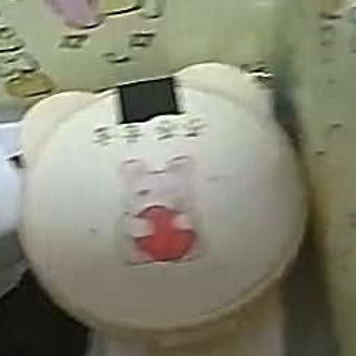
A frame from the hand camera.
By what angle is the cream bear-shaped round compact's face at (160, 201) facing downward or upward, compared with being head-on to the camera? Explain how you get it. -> Normal (right, down, forward): [-0.07, -0.50, -0.86]
Result: Up by 28°.
